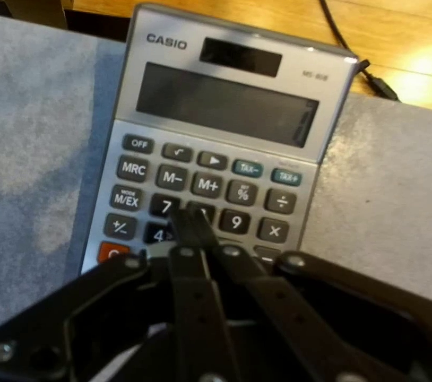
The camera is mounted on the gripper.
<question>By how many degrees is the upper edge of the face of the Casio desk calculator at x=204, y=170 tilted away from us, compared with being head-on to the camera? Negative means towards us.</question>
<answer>0</answer>
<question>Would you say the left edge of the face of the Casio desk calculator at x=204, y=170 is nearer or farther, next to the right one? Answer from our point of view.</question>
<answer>Nearer</answer>
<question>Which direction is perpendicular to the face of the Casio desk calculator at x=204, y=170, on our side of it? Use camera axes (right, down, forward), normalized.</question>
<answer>x=0.27, y=0.06, z=-0.96</answer>
